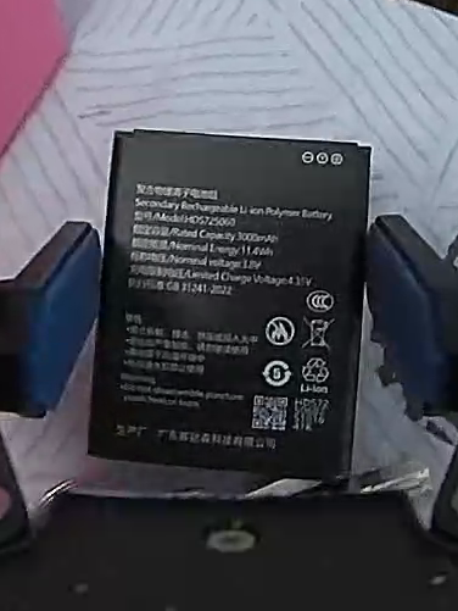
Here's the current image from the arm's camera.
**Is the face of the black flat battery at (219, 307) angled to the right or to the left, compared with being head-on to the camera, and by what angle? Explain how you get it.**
Normal (right, down, forward): (-0.05, -0.05, -1.00)
Result: 4° to the left

